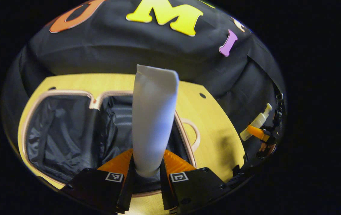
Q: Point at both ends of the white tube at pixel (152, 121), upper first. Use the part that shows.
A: (157, 65) and (145, 177)
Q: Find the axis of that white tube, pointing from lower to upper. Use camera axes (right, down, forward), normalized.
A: [0.14, -0.94, -0.30]
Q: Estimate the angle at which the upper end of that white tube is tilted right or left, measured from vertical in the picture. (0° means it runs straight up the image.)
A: Right by 6 degrees
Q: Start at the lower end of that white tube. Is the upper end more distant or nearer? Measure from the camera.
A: Nearer
